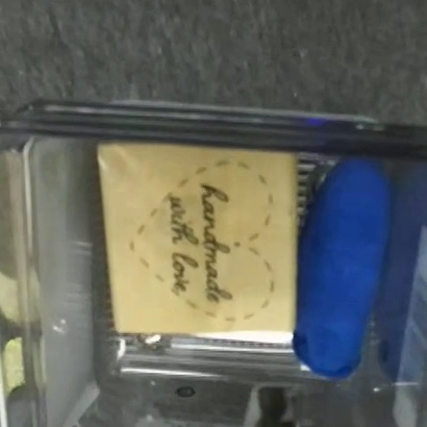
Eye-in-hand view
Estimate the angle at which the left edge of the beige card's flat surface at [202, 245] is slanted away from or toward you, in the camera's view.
7° away from me
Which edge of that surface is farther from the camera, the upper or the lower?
The lower edge
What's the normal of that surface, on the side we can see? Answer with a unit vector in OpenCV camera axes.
[-0.10, 0.33, -0.94]
